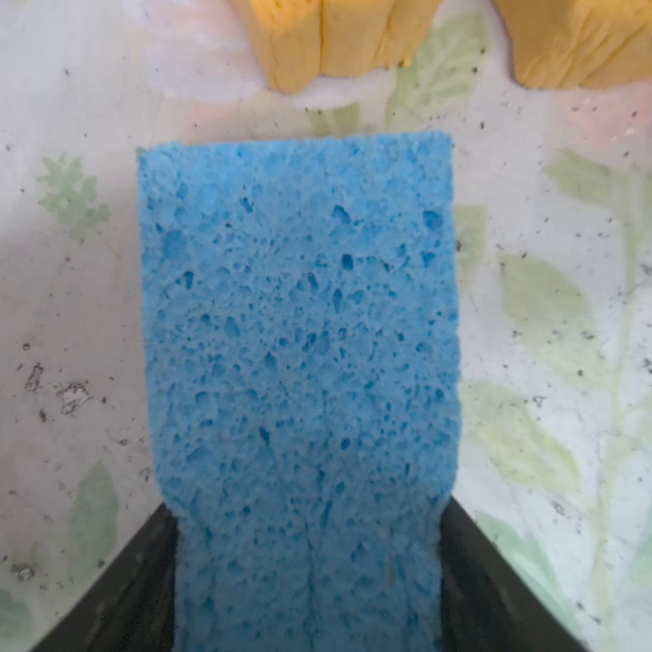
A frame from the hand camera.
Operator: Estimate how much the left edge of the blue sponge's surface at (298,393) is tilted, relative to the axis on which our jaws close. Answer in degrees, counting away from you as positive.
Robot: 2
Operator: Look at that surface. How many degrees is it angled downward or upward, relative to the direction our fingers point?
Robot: 31 degrees up
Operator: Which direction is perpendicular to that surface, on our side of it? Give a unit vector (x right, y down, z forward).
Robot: (0.01, -0.01, -1.00)
